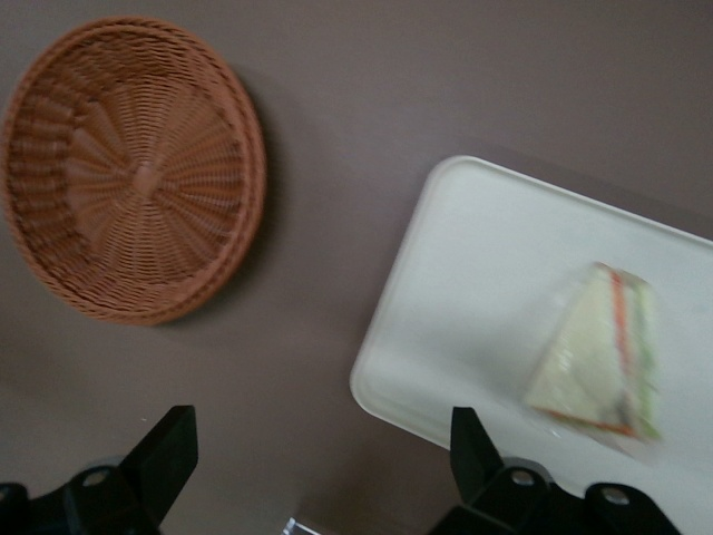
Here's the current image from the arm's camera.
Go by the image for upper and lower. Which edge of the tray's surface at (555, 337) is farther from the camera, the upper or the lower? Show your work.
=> Normal (right, down, forward): (-0.20, 0.08, -0.98)
Result: the lower edge
